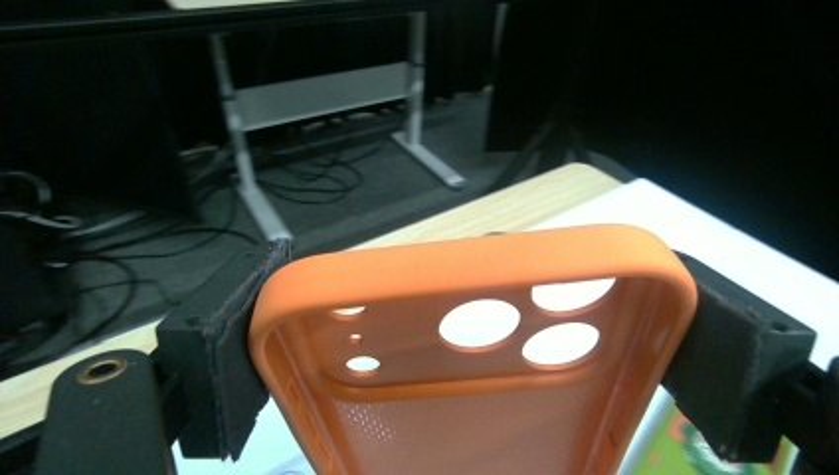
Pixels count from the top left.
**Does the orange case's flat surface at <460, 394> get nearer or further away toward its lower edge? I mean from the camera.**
further away

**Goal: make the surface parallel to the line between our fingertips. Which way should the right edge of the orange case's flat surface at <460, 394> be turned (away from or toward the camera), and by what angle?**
turn it 1 deg toward the camera

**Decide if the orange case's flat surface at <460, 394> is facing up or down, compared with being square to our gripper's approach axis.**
down

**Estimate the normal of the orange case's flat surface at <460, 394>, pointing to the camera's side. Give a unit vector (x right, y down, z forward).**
[0.01, 0.55, -0.83]

